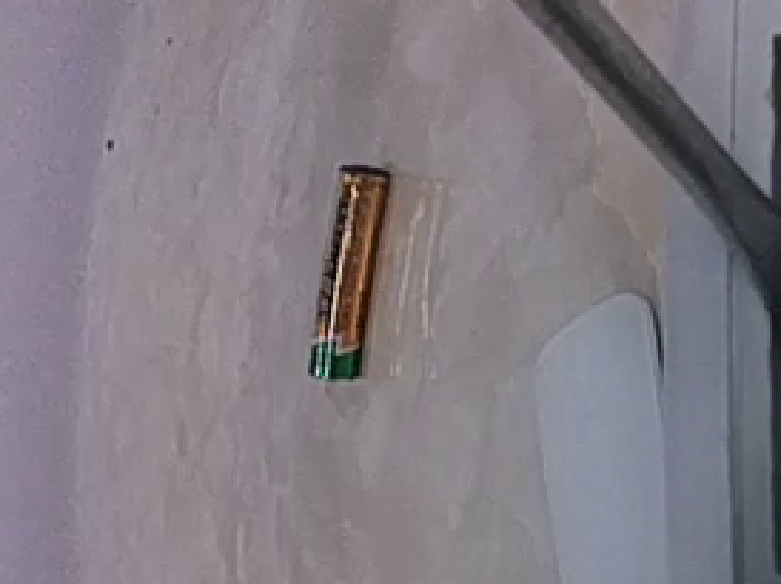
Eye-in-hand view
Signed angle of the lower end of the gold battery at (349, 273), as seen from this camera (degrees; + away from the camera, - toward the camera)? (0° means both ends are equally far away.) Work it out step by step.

Ends: lower (334, 379); upper (368, 167)
Axis, upper to lower (right, down, forward): [-0.14, 0.99, 0.05]
Result: 2

